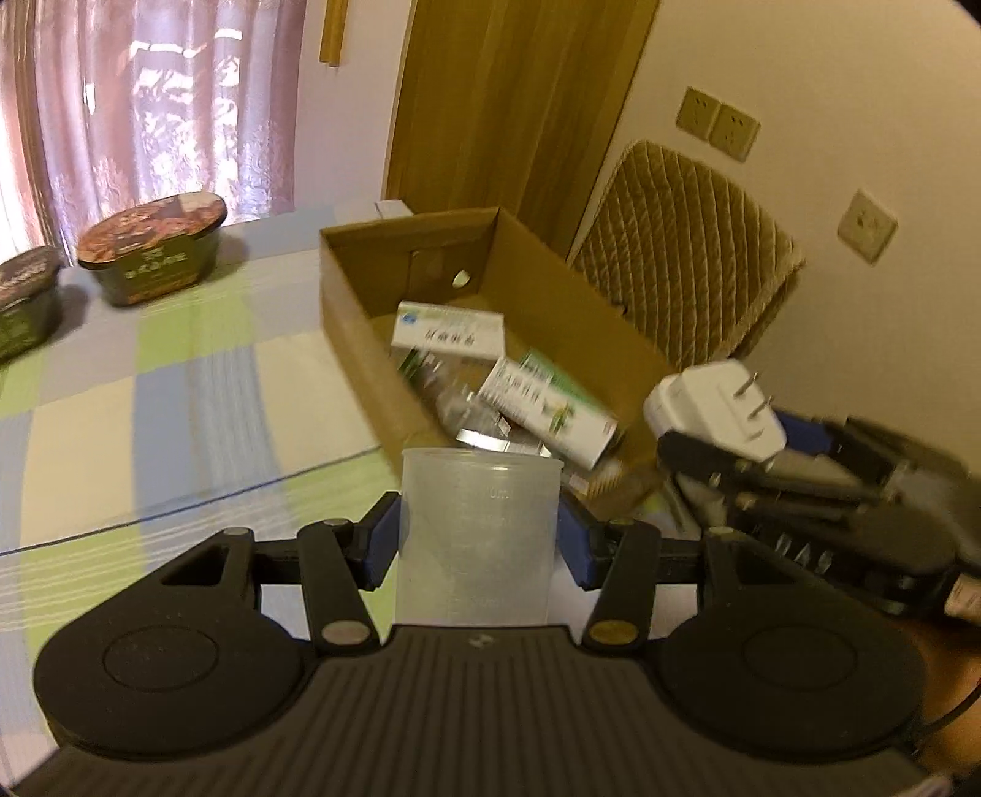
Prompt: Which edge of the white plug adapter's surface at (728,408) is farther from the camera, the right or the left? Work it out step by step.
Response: Normal (right, down, forward): (0.24, -0.52, -0.82)
Result: the right edge

